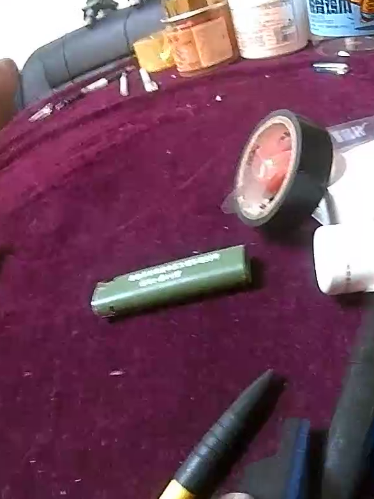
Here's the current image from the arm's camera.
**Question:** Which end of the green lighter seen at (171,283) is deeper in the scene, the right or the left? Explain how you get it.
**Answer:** Ends: right (252,262); left (91,306)
Axis, left to right (right, down, forward): (0.92, -0.24, -0.32)
Result: Left

